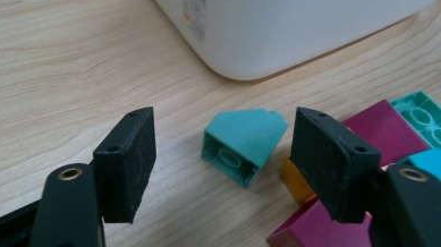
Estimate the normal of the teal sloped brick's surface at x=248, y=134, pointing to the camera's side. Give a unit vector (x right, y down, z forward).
[0.13, -0.53, -0.84]
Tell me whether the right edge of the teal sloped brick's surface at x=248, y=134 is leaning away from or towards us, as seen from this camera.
away from us
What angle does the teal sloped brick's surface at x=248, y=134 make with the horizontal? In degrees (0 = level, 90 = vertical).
1°
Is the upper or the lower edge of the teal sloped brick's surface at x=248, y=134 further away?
the upper edge
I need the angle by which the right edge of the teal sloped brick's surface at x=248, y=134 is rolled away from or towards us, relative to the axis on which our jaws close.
away from us by 4°
